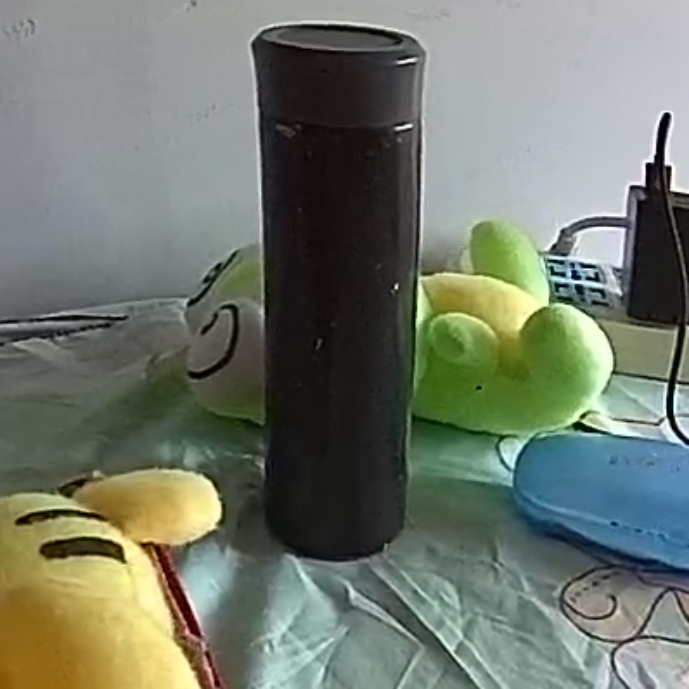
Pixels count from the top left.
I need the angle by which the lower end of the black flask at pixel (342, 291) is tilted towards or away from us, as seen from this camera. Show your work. Ends: lower (332, 559); upper (339, 25)
Axis, upper to lower (right, down, forward): (-0.04, 0.92, 0.39)
Result: 22° away.
